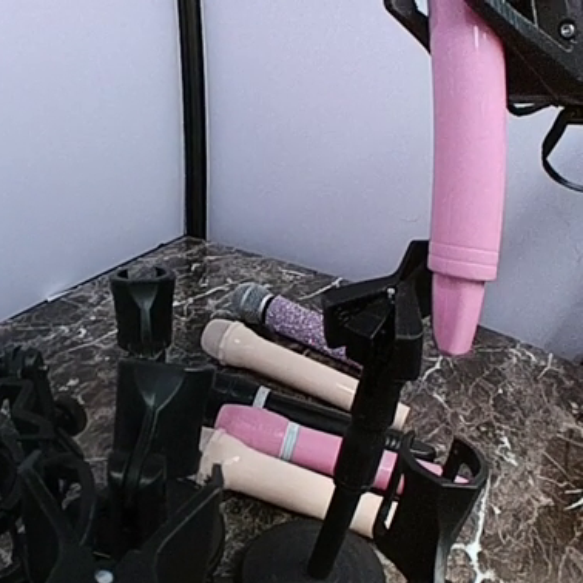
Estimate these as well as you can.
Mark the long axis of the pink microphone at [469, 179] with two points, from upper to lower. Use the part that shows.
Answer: [462, 0] and [451, 355]
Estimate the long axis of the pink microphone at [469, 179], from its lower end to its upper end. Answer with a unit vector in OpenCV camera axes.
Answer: (0.05, -0.97, -0.24)
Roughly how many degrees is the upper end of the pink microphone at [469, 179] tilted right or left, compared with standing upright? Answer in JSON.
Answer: {"direction": "left", "degrees": 7}
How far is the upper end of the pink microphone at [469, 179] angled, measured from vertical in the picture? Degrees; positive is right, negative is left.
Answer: 2
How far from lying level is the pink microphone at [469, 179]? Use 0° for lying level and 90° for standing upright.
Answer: 79°
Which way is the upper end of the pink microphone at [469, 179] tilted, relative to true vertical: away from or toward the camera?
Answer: Away
